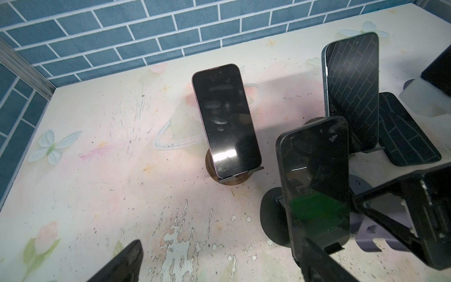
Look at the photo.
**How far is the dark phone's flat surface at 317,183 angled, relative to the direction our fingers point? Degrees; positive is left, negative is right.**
-9

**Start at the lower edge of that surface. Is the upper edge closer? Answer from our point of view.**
Yep

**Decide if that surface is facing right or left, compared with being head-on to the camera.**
Right

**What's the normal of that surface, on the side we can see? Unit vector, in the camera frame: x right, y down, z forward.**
(0.21, 0.20, -0.96)

